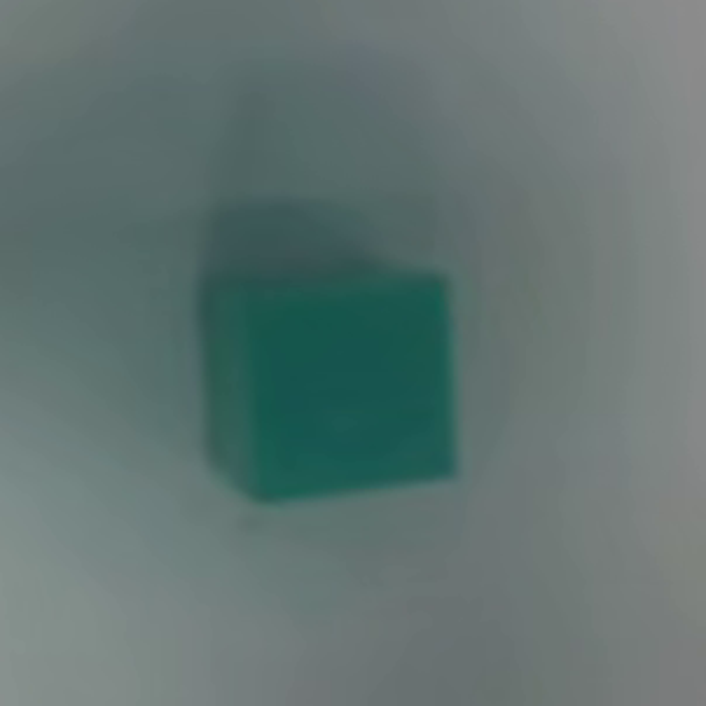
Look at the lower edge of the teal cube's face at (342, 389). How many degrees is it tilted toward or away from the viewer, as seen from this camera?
Away from the viewer by 3°.
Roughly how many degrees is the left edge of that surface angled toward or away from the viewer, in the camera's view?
Toward the viewer by 15°.
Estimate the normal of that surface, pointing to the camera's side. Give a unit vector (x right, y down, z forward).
(0.27, 0.03, -0.96)
